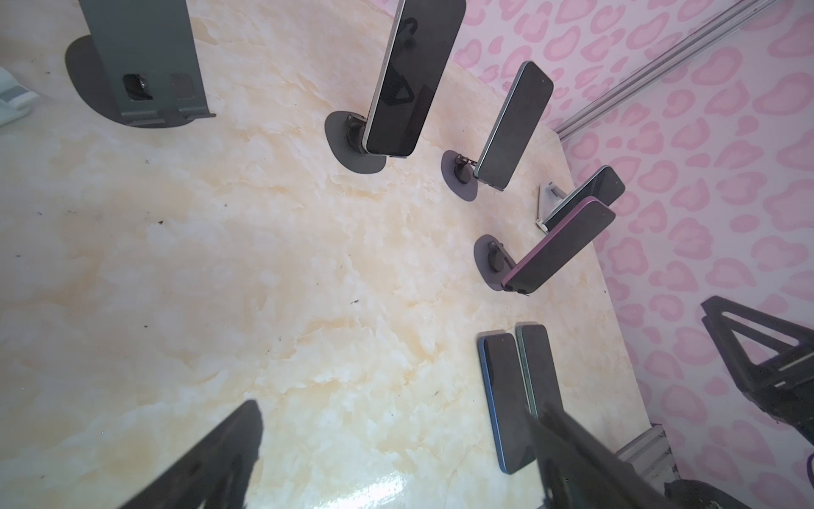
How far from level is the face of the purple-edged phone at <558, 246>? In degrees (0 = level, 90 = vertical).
61 degrees
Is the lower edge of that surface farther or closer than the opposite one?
farther
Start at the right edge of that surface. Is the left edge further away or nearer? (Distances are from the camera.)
nearer
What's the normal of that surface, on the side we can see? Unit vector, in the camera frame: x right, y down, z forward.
x=0.08, y=0.56, z=-0.83
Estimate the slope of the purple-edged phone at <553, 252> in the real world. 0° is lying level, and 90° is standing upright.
61 degrees
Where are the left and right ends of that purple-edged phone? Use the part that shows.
<508, 292> and <605, 205>
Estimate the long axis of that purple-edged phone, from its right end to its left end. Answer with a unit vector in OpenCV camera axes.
x=-0.60, y=0.69, z=0.41
